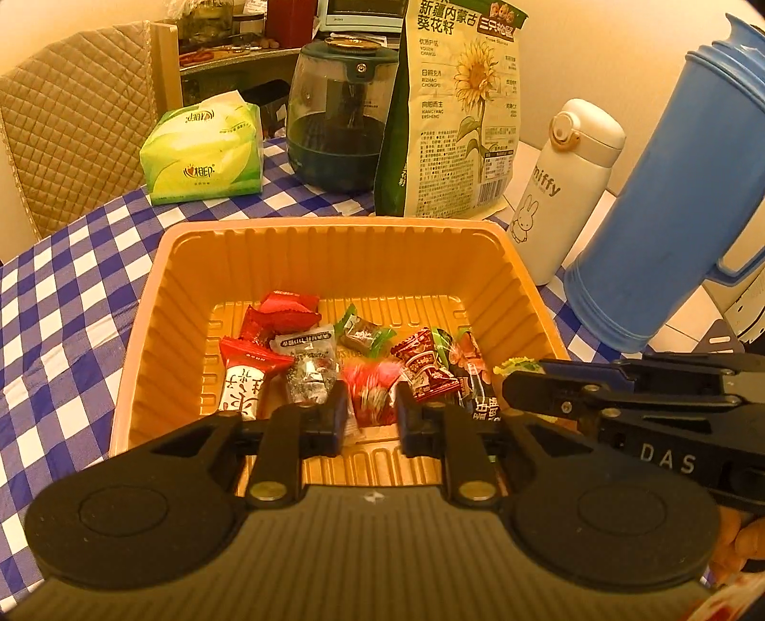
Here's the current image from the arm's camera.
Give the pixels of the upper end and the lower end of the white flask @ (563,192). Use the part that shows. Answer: (598,106) and (522,277)
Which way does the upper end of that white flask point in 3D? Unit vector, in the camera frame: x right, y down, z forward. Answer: [0.12, -0.63, -0.76]
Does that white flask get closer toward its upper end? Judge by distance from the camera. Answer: Yes.
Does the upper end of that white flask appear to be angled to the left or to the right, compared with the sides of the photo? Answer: Right.
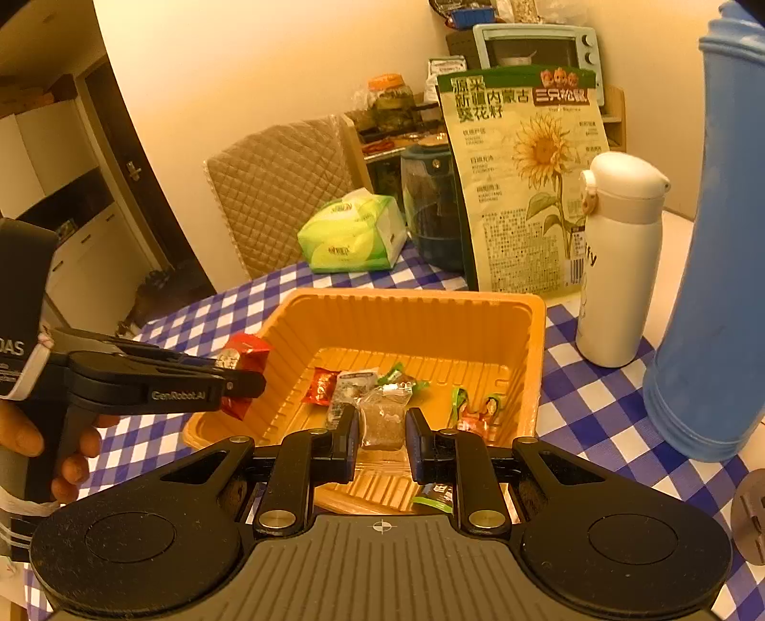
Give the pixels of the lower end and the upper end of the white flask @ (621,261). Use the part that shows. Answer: (600,366) and (628,153)
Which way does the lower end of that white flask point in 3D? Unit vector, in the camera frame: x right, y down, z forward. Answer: [0.23, 0.79, 0.57]
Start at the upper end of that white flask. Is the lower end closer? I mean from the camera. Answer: No.
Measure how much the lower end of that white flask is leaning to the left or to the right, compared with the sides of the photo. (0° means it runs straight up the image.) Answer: 7 deg left.
